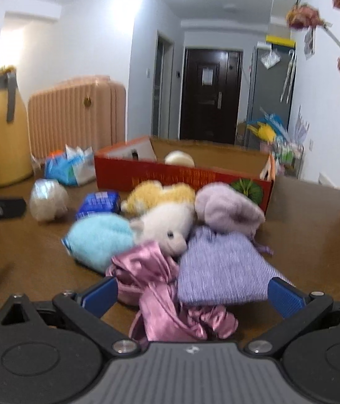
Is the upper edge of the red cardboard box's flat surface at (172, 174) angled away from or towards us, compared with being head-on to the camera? Towards
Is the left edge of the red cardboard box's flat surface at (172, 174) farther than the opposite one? Yep
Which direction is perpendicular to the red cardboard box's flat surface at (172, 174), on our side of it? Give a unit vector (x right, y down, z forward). x=-0.39, y=0.41, z=-0.82
